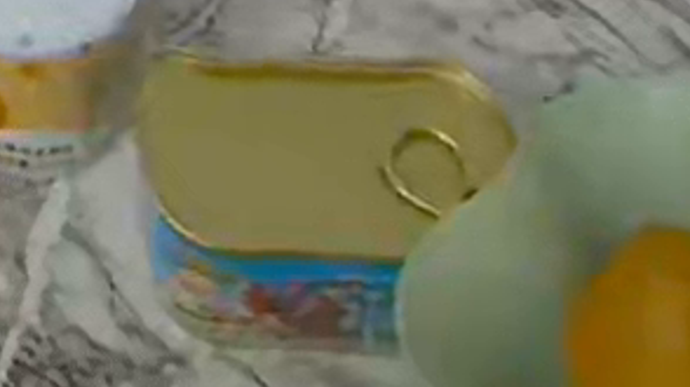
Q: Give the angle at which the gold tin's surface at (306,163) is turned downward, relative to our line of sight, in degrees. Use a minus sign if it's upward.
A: -29
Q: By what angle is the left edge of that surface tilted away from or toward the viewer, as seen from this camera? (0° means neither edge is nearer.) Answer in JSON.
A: {"direction": "toward", "degrees": 3}
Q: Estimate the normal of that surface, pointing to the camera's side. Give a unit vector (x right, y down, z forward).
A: (0.06, -0.48, -0.88)
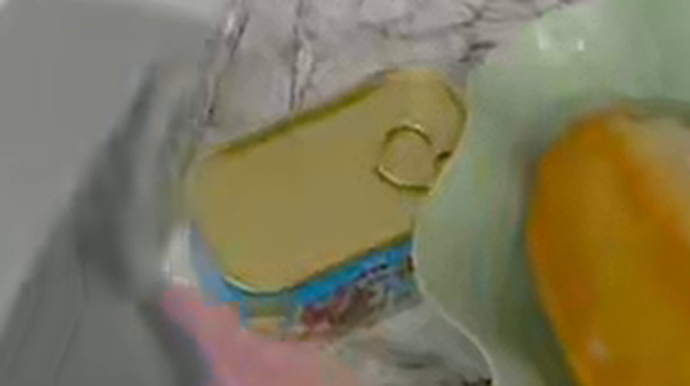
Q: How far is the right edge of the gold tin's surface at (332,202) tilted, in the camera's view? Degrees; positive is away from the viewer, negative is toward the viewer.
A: -1
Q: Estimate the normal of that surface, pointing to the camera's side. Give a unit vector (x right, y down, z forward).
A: (-0.01, -0.48, -0.88)
